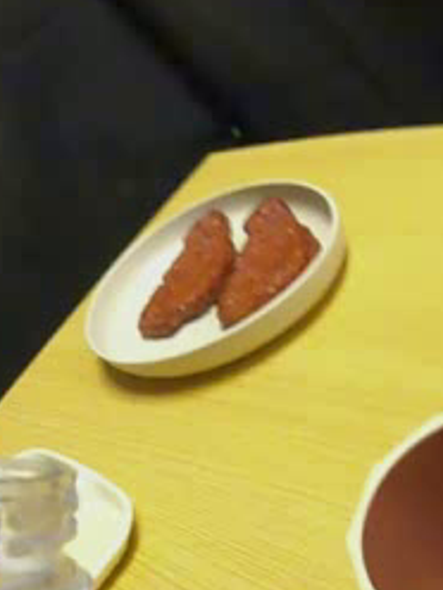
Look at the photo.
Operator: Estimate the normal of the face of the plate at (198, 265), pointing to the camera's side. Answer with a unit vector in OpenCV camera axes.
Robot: x=-0.50, y=-0.70, z=-0.52
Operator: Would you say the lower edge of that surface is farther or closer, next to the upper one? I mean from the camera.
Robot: closer
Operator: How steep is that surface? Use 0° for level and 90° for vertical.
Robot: 7°
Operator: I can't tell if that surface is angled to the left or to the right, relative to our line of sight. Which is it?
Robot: left
